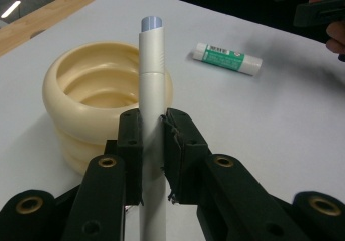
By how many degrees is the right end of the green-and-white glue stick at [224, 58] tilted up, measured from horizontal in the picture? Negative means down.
-15

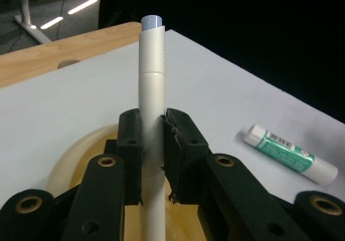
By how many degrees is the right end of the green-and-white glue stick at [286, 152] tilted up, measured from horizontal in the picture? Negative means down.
-30

